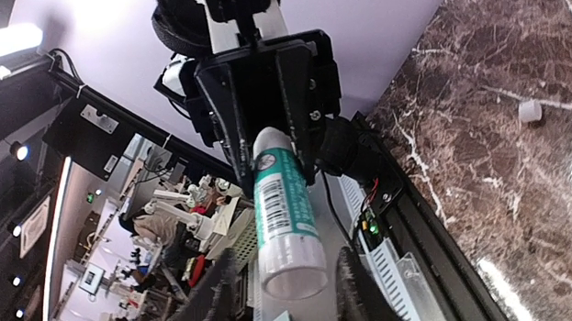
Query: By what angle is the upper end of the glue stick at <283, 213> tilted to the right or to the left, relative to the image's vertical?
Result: to the left by 8°
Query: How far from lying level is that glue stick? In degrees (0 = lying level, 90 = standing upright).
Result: 7°
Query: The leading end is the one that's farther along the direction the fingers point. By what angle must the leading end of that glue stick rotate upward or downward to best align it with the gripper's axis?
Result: turn it downward by 2°
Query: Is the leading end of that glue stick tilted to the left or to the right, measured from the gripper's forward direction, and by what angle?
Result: to the left by 6°
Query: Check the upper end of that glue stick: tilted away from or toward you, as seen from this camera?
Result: away from me
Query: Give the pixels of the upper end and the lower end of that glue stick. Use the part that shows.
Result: <271, 127> and <296, 300>
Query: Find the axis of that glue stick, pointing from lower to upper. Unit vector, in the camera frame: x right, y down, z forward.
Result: x=-0.11, y=-0.62, z=0.78
